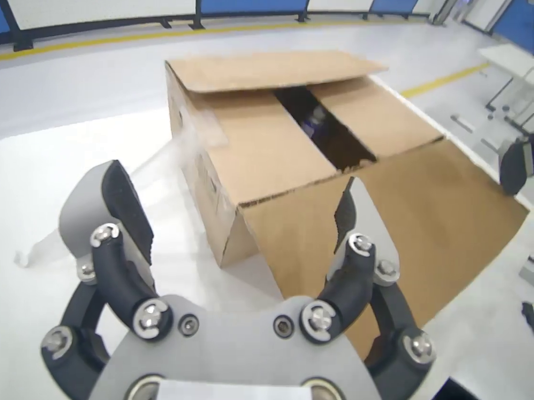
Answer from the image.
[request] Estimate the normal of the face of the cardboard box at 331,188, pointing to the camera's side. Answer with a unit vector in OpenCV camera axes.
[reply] [0.24, -0.48, -0.85]
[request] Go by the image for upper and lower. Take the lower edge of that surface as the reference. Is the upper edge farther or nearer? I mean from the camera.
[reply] farther
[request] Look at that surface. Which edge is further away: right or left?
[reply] right
